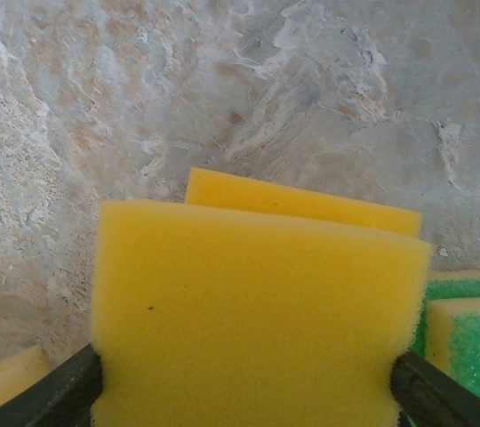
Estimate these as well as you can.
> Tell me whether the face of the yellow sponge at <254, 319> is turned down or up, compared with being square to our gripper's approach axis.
up
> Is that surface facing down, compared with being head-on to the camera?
yes
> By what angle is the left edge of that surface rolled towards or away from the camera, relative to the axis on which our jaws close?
3° towards the camera
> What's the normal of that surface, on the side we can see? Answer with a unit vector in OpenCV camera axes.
(0.05, 0.12, -0.99)
